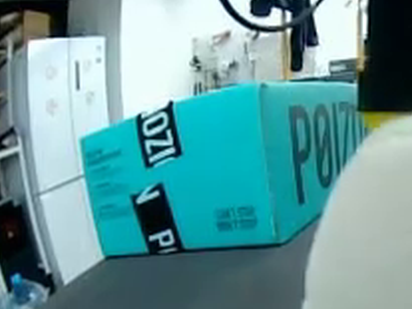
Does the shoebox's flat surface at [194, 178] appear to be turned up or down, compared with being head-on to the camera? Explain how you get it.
Normal (right, down, forward): (-0.57, 0.17, -0.80)
Result: Down
